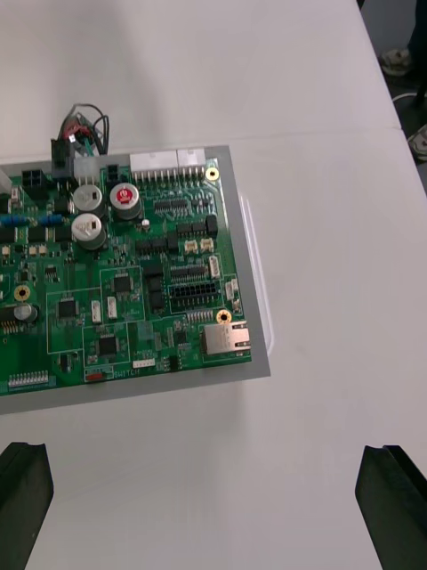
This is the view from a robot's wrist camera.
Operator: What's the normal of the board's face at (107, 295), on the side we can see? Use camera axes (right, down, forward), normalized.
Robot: (0.06, -0.27, -0.96)
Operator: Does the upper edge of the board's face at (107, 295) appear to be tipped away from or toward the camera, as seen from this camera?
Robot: away from the camera
